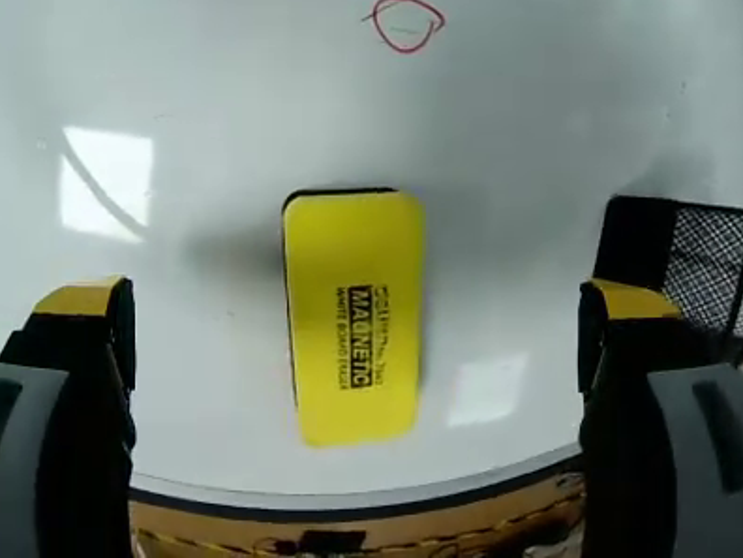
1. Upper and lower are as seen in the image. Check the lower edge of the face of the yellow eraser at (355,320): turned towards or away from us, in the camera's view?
away
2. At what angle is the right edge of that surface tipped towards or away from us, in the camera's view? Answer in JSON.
{"direction": "away", "degrees": 12}
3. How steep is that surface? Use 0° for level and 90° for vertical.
1°
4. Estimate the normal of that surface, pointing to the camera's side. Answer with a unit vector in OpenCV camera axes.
(0.23, 0.32, -0.92)
